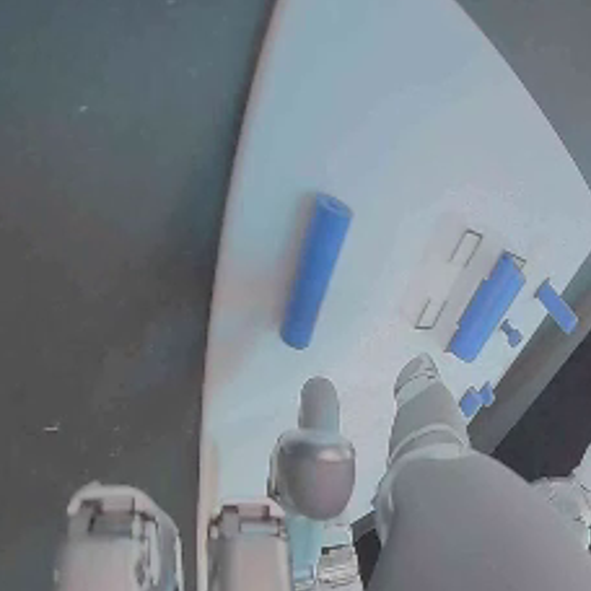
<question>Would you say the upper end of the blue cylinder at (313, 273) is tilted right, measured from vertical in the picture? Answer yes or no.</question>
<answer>yes</answer>
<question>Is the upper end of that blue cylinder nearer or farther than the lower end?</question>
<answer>nearer</answer>
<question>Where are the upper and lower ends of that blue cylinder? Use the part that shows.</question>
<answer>(338, 199) and (292, 346)</answer>
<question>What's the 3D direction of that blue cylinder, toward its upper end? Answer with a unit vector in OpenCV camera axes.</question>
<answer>(0.28, -0.82, -0.49)</answer>
